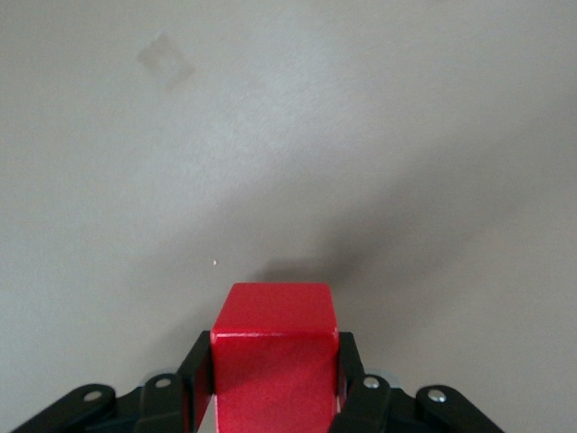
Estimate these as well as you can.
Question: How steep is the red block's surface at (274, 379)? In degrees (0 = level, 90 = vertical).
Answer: 1°

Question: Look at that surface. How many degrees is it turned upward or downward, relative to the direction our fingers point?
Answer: 2° downward

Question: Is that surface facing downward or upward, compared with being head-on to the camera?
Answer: downward

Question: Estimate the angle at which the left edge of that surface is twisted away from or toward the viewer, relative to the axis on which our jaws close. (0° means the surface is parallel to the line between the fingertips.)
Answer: 2° toward the viewer

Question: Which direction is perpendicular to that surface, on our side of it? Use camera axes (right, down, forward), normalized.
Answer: x=0.01, y=0.13, z=-0.99

